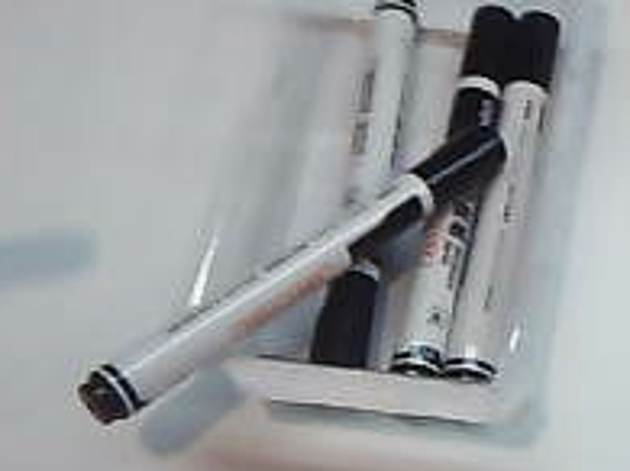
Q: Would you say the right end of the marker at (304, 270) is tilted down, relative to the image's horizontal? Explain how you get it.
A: Ends: right (501, 139); left (90, 412)
Result: No.
